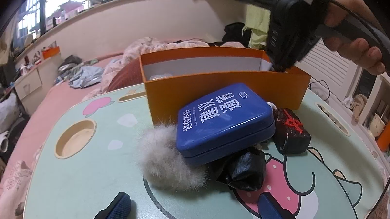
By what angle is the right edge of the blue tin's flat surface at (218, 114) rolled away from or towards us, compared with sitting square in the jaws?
22° towards us.
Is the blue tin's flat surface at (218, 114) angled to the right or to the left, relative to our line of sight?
To the left.
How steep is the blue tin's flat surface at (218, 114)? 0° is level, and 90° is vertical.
21°.
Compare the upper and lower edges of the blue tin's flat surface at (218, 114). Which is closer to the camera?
The lower edge.
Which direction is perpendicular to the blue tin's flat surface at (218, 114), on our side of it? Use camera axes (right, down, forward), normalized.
x=-0.36, y=-0.81, z=-0.46
